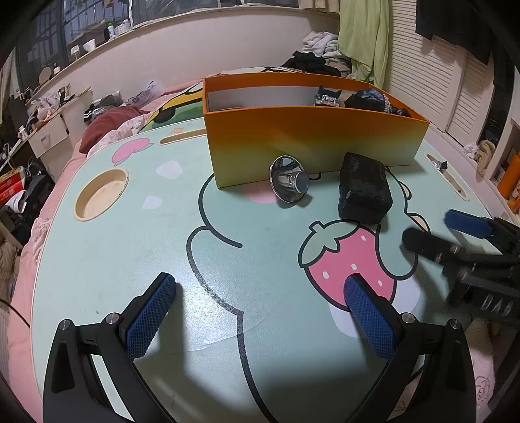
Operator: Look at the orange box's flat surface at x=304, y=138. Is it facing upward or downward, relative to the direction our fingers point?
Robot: downward
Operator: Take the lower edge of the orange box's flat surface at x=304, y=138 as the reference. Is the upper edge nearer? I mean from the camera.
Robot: yes
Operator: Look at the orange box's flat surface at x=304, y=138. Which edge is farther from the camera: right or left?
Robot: the right edge
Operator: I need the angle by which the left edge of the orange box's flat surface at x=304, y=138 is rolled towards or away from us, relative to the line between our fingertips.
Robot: towards us by 15°
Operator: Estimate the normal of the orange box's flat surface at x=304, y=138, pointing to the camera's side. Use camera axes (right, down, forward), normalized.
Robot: (0.26, 0.76, -0.59)
